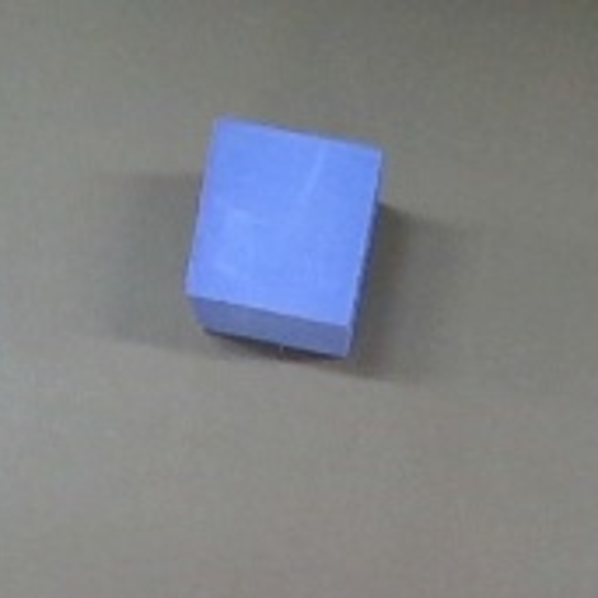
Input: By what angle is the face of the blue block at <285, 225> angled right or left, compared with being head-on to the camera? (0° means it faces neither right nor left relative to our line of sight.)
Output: 4° left.
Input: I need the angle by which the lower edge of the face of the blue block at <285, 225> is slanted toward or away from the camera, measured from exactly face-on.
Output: 13° toward the camera.
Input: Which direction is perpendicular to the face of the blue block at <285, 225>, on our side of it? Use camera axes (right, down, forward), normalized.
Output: (-0.06, -0.18, -0.98)
